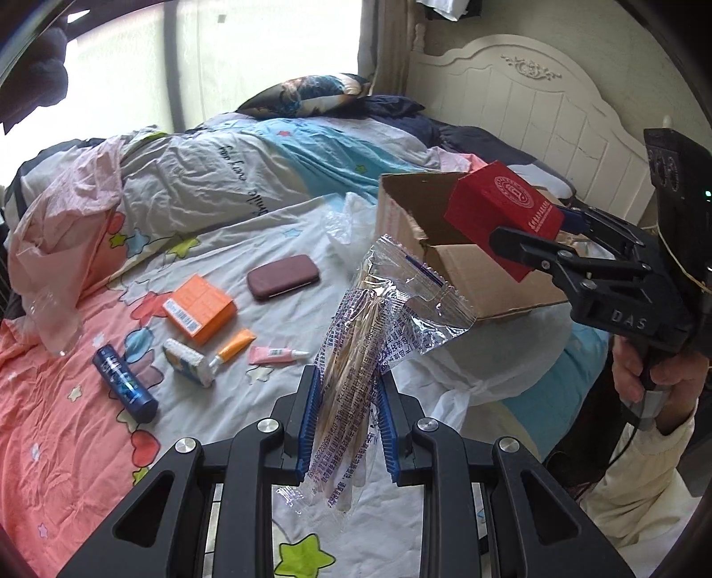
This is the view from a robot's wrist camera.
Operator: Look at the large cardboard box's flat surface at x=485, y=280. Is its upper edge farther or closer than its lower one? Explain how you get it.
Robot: Normal (right, down, forward): x=0.04, y=-0.61, z=-0.79
Result: farther
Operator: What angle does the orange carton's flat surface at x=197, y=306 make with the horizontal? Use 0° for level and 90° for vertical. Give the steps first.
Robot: Normal (right, down, forward): x=0.03, y=-0.68, z=-0.73
Up: x=0.08, y=-0.68, z=-0.73
Result: 3°
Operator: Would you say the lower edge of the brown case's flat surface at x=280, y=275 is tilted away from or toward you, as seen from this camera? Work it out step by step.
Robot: Normal (right, down, forward): x=0.10, y=-0.69, z=-0.71
Result: toward
